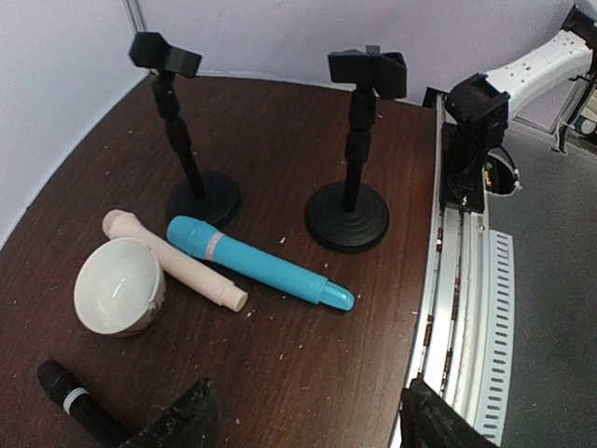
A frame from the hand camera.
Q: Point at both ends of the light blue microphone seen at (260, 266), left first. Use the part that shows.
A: (169, 225) and (353, 304)
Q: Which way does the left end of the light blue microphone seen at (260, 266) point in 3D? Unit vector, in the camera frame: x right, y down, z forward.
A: [-0.92, -0.35, 0.17]
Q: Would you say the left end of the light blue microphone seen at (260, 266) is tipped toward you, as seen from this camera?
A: No.
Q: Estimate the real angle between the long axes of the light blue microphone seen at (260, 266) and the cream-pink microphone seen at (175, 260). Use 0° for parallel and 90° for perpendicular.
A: 9°.
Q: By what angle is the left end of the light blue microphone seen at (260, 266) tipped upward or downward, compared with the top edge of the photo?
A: 23° up.
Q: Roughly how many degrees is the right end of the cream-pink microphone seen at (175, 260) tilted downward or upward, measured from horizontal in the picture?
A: 36° down.
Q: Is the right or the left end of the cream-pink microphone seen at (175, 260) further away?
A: Left.
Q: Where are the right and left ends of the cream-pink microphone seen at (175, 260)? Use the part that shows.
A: (242, 307) and (110, 210)
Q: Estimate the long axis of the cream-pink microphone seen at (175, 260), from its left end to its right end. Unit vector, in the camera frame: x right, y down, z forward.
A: [0.85, 0.46, -0.25]
